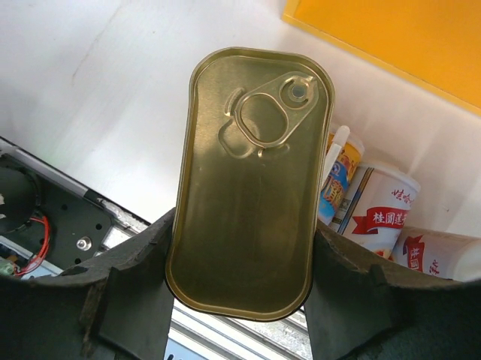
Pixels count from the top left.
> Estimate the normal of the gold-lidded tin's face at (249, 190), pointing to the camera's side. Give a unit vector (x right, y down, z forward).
(-0.03, -0.10, -0.99)
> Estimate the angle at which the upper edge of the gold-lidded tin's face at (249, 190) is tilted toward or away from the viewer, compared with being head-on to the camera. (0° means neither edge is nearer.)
4° away from the viewer
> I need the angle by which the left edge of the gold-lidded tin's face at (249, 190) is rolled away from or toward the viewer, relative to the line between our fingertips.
2° away from the viewer
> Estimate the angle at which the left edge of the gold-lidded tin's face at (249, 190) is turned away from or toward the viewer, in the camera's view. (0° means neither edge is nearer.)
0°
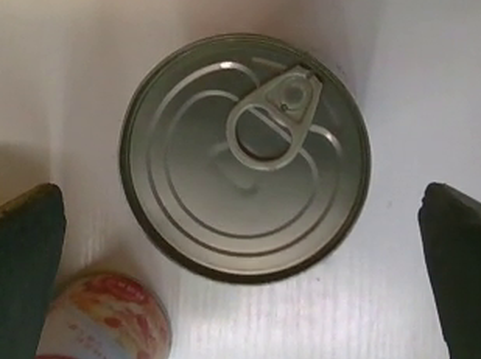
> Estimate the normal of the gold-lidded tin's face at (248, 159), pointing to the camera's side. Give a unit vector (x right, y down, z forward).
(-0.18, 0.22, -0.96)
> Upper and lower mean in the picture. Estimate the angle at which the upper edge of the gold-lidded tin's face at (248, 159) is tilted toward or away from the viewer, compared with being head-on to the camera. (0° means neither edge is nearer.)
11° toward the viewer
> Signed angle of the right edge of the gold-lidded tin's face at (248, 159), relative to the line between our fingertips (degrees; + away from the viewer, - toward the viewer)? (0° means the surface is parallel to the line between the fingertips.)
-11
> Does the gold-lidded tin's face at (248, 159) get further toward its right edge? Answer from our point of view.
no
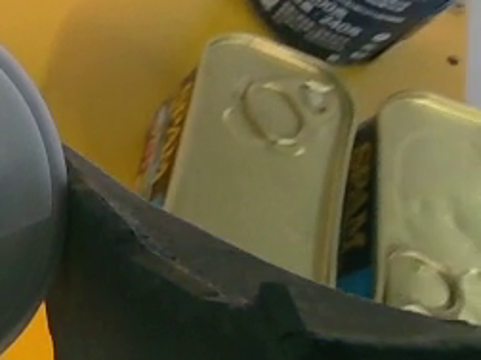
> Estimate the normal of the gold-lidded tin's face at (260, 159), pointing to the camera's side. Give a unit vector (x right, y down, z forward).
(0.45, -0.36, -0.81)
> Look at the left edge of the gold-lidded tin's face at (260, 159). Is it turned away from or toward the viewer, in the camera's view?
toward the viewer
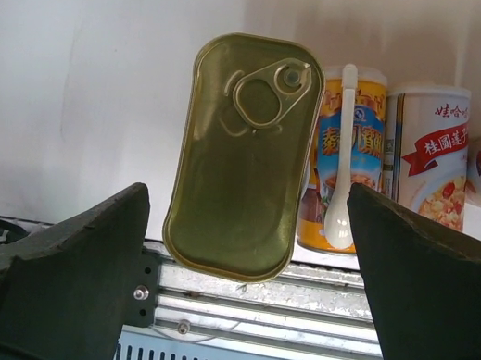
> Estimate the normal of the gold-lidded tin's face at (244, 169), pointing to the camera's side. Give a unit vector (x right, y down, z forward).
(-0.13, 0.07, -0.99)
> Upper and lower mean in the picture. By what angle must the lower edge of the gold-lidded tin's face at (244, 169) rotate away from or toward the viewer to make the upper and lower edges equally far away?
turn it 3° toward the viewer
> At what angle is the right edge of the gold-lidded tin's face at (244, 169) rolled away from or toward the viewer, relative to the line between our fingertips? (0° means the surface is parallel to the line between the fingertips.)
6° toward the viewer
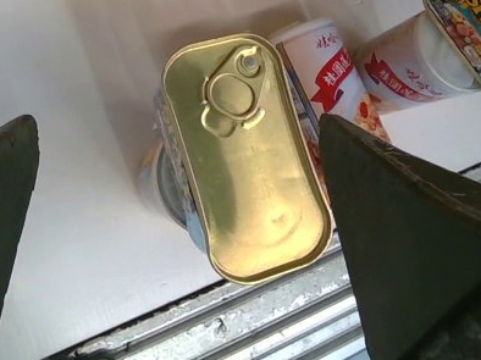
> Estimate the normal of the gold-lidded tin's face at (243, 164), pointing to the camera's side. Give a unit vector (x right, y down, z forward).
(0.25, 0.00, -0.97)
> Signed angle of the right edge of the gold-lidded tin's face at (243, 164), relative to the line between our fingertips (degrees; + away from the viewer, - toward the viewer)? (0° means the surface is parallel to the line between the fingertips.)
8
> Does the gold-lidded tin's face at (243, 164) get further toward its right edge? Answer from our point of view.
yes
